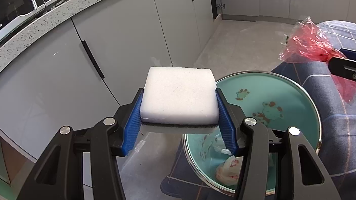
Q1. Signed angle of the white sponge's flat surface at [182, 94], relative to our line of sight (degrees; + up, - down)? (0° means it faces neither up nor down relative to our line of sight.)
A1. 41

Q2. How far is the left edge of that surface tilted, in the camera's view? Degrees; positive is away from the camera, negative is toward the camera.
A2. -3

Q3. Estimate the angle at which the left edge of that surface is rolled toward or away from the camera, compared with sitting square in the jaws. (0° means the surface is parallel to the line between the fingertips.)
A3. 1° toward.

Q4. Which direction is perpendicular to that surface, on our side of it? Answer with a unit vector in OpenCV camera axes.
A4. [0.02, -0.63, -0.77]

